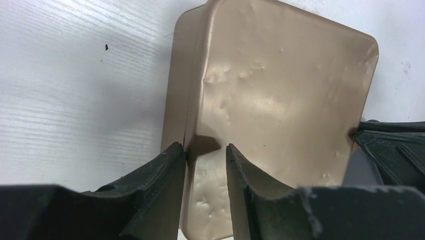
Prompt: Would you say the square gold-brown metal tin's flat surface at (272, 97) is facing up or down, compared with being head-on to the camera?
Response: Down

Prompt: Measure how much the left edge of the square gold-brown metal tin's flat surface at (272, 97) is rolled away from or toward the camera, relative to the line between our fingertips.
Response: 26 degrees toward the camera

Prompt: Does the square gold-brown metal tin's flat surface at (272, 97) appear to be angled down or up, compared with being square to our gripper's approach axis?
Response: Up

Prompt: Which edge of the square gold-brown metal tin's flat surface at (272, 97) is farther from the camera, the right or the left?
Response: The right edge

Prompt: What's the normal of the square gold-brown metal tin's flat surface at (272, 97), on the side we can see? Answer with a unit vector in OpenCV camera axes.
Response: [0.43, 0.22, -0.88]

